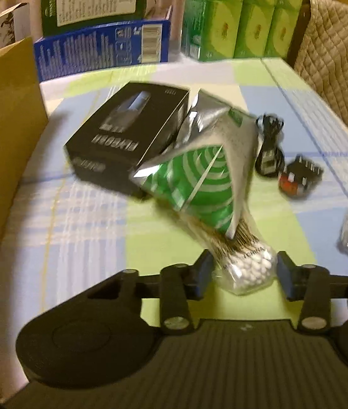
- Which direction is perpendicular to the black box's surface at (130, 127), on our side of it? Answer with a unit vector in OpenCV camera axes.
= (-0.04, -0.56, -0.83)
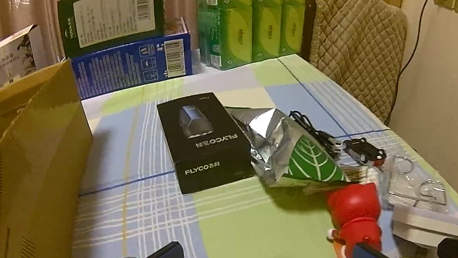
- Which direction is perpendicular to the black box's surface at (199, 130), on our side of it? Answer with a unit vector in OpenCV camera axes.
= (-0.02, -0.82, -0.57)
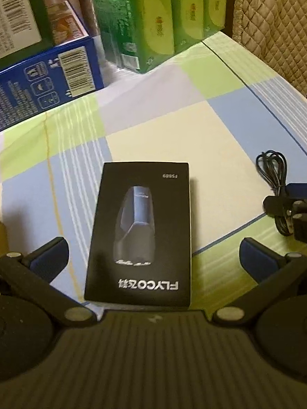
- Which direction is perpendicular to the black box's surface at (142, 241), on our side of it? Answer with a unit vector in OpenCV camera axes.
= (-0.05, -0.44, -0.90)
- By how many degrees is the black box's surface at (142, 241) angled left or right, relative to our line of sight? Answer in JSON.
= {"direction": "left", "degrees": 6}
